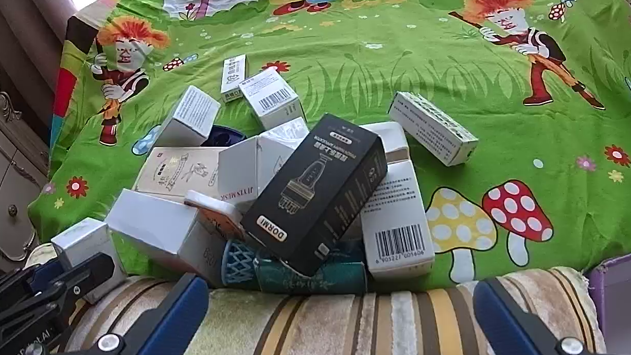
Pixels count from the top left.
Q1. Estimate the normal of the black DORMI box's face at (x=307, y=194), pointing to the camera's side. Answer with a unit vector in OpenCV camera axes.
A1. x=-0.29, y=-0.46, z=-0.84

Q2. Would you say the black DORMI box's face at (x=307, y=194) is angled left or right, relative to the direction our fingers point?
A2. left

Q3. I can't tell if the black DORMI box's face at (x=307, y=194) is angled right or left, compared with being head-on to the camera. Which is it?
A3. left

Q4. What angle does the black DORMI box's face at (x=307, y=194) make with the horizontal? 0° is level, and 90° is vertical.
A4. 9 degrees

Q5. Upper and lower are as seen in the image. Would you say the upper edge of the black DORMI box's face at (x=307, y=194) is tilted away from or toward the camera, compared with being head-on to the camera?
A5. away

